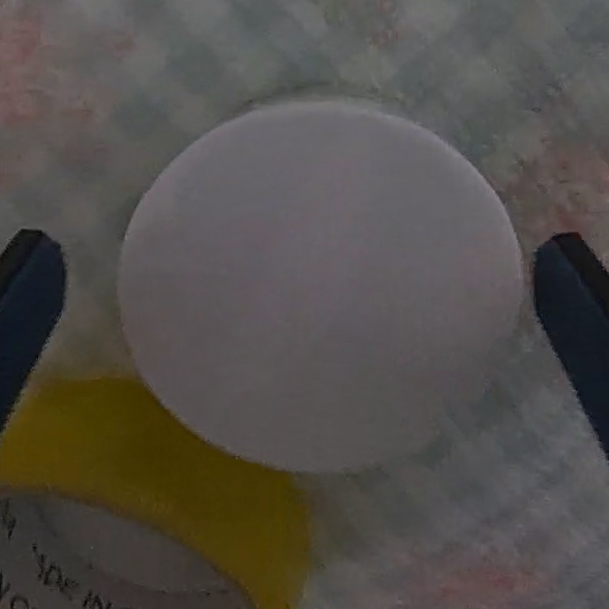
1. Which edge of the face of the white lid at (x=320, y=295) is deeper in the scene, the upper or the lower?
Lower
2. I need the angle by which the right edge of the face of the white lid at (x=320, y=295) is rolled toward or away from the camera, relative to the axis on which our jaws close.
2 degrees toward
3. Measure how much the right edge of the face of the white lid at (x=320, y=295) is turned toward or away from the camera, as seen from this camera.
0 degrees
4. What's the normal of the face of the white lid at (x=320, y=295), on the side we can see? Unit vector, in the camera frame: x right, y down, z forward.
(-0.02, 0.45, -0.89)
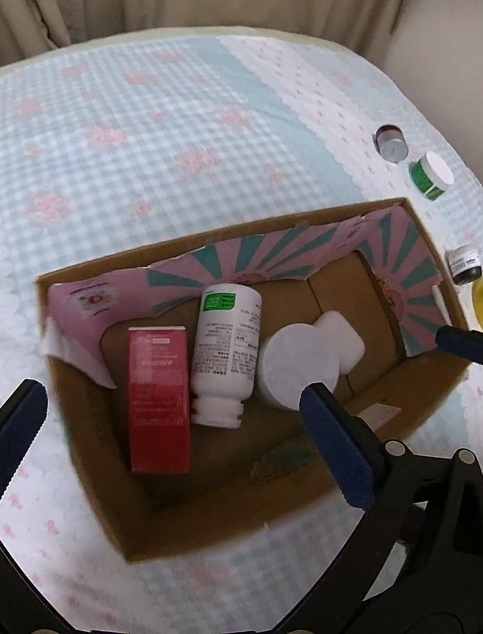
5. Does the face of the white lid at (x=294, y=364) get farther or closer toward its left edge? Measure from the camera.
Closer
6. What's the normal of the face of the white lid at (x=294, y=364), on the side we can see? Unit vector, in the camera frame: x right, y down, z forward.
(0.28, -0.30, -0.91)
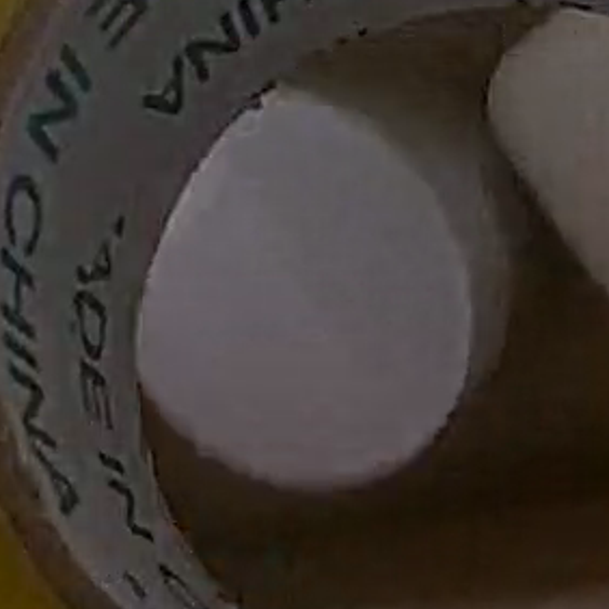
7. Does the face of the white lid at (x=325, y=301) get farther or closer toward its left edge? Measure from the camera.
Farther
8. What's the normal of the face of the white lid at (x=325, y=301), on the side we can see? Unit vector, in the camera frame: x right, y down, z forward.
(-0.43, 0.27, -0.86)
